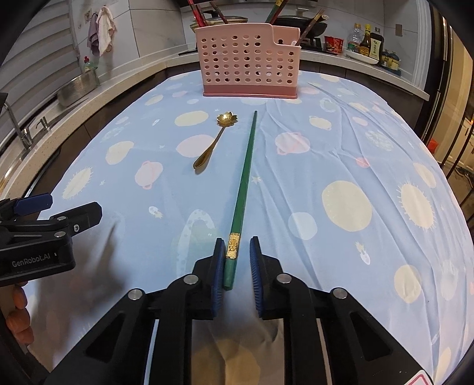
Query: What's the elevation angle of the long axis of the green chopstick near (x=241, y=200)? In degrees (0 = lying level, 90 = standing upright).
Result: 1°
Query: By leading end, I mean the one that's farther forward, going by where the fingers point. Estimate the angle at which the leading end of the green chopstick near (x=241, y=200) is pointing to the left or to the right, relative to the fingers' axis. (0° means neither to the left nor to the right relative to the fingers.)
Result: to the right by 10°
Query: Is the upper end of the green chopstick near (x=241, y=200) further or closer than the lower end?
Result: further
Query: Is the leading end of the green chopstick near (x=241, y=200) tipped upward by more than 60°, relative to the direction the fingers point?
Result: no
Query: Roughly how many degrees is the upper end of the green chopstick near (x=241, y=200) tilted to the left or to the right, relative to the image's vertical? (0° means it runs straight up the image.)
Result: to the right by 10°
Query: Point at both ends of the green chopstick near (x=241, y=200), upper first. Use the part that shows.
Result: (x=256, y=110) and (x=225, y=290)
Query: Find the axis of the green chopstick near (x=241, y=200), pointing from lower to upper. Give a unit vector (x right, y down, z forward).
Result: [0.15, -0.75, 0.65]
